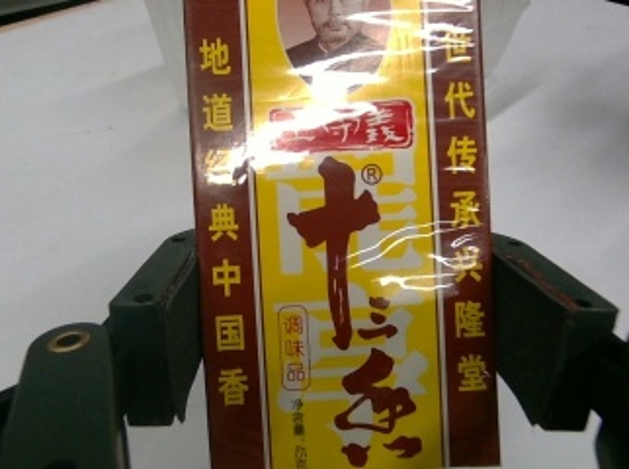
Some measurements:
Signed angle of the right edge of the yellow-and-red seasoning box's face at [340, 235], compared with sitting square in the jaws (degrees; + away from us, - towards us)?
1
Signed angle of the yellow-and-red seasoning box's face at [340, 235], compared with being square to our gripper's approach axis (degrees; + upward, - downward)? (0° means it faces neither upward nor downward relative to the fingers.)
18
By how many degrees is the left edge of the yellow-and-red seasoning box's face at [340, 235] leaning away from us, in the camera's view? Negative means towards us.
-6
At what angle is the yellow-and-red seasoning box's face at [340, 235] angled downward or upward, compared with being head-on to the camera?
0°
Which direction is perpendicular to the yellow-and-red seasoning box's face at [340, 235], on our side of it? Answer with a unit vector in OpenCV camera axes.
[0.05, -0.01, -1.00]
